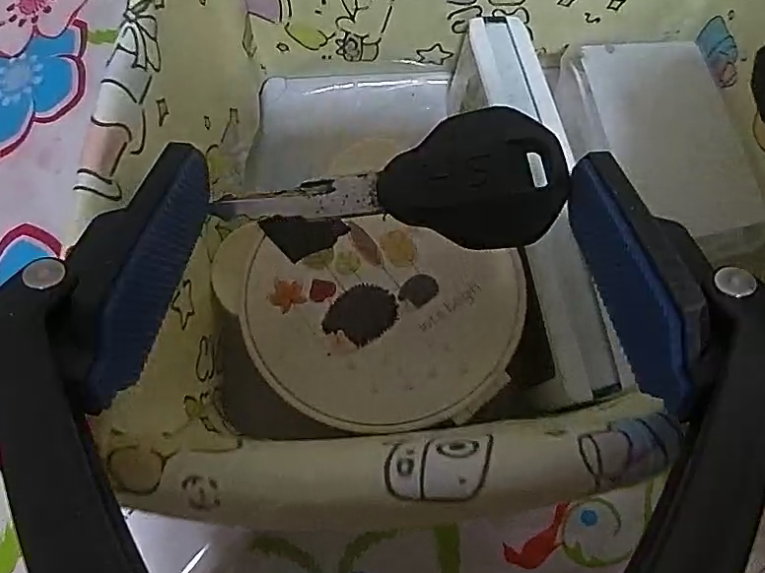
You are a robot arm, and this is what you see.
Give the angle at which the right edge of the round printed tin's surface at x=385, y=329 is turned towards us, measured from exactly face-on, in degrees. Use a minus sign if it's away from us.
2
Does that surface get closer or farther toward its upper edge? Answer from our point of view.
farther
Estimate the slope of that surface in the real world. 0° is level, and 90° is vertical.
1 deg
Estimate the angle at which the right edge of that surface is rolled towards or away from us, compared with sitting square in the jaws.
3 deg towards
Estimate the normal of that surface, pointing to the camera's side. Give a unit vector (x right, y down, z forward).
[-0.05, -0.29, -0.96]
